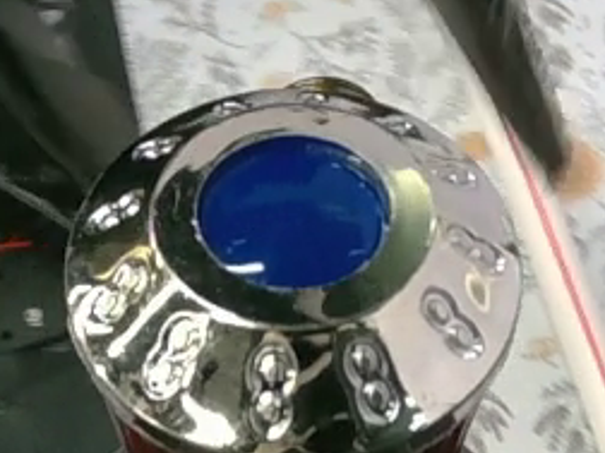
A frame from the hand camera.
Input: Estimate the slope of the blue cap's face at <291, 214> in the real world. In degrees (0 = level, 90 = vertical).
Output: 17°
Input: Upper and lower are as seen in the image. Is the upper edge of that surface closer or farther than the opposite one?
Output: farther
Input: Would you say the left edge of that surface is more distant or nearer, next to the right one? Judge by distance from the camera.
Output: more distant
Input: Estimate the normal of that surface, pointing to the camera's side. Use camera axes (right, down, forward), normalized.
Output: (-0.13, -0.69, -0.71)
